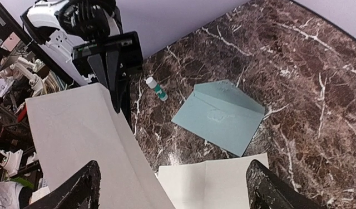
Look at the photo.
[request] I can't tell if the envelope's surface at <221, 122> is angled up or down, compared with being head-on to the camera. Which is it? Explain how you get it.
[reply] Normal (right, down, forward): x=-0.43, y=-0.54, z=-0.72
Result: up
